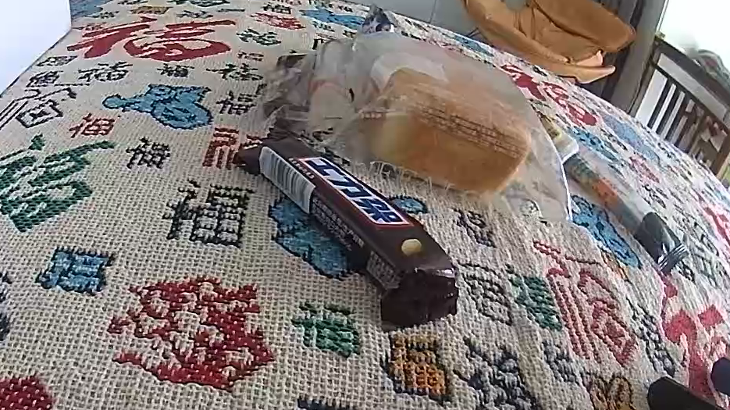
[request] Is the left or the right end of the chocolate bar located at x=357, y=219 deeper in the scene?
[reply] Left
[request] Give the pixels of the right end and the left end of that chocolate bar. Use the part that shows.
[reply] x=451, y=315 and x=255, y=132
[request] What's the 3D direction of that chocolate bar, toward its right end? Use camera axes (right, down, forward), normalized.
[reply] (0.65, 0.57, -0.50)
